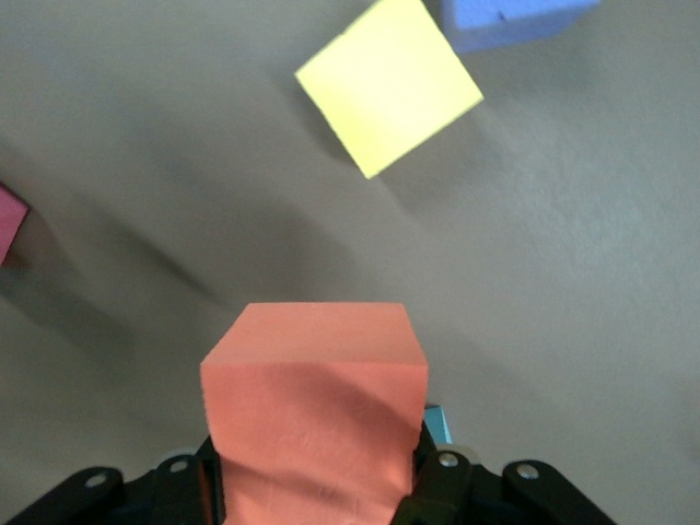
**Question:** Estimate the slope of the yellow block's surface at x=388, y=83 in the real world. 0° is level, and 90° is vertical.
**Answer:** 1°

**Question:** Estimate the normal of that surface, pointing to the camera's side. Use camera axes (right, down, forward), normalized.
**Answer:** x=-0.13, y=0.26, z=-0.96

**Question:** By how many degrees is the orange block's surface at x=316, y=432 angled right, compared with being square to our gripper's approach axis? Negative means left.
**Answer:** 0

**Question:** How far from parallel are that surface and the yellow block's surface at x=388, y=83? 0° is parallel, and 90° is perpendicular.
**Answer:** 9°

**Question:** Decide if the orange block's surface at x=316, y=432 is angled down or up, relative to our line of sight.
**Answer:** down

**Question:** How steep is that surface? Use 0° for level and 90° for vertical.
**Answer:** 8°

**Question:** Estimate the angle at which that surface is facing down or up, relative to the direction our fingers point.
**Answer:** 5° down

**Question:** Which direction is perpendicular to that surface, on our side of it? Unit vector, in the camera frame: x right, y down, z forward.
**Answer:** x=0.00, y=0.19, z=-0.98

